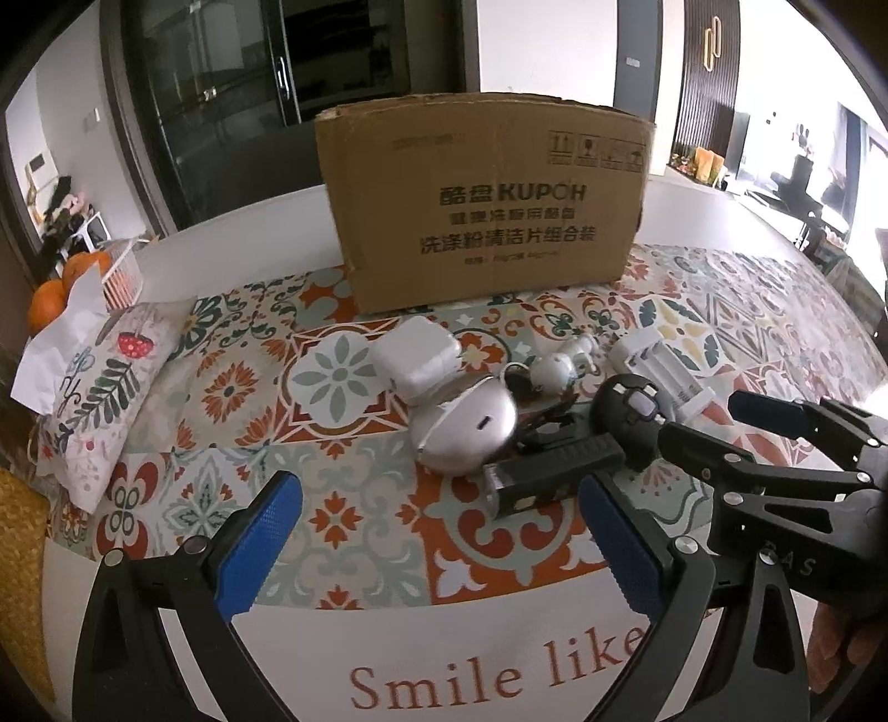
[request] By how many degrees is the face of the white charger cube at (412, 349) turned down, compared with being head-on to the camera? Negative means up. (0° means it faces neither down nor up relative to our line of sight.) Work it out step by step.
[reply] Normal (right, down, forward): x=-0.07, y=-0.63, z=-0.77
Result: -42
